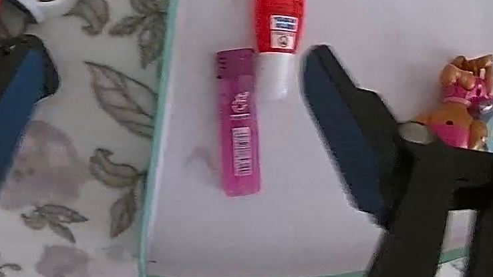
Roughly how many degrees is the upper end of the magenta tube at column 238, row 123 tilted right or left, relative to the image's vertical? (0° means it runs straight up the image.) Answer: left by 3 degrees
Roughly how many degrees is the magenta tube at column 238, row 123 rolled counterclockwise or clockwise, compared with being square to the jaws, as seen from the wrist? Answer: counterclockwise by 3 degrees
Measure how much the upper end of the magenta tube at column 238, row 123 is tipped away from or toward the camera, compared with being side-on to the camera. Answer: toward by 6 degrees
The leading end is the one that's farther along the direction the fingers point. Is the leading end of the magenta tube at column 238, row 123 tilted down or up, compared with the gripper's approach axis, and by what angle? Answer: up by 55 degrees
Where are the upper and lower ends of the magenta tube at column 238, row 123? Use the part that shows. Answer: column 234, row 49 and column 240, row 196
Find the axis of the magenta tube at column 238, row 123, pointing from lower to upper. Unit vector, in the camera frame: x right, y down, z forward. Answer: (-0.06, -0.99, -0.14)
